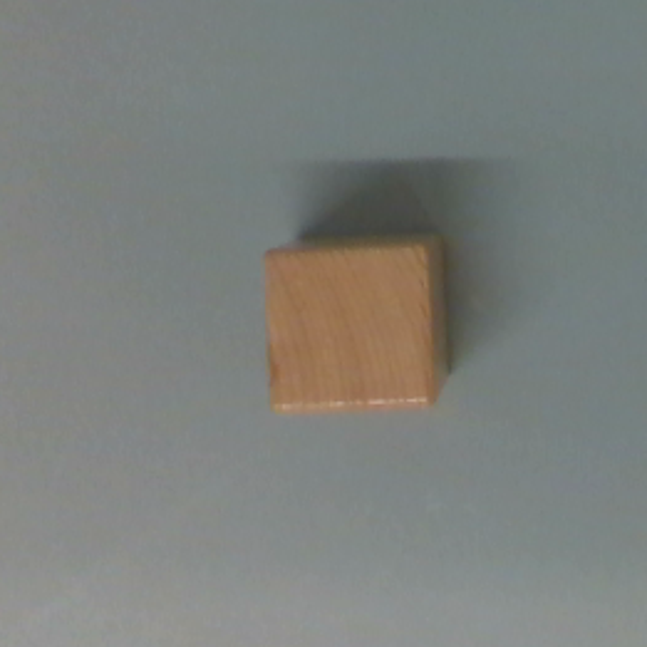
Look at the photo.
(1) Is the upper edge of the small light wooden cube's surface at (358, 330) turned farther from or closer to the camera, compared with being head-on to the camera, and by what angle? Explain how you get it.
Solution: Normal (right, down, forward): (-0.17, 0.13, -0.98)
Result: 8° closer
